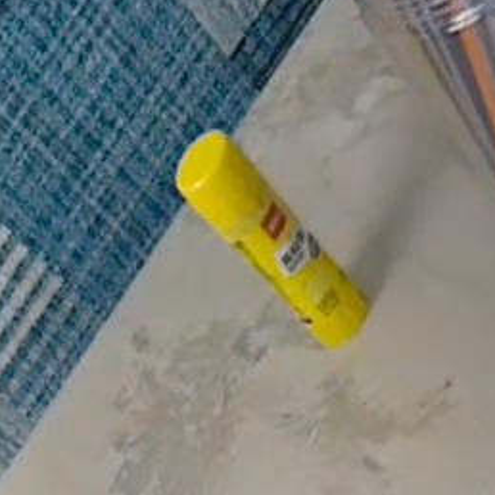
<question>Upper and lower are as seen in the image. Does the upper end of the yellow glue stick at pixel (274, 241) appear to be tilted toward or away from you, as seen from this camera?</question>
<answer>Toward.</answer>
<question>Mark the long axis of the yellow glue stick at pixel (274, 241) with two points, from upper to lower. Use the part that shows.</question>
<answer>(189, 147) and (356, 332)</answer>
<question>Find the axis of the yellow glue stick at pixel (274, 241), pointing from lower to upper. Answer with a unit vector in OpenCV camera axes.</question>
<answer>x=-0.61, y=-0.57, z=-0.55</answer>
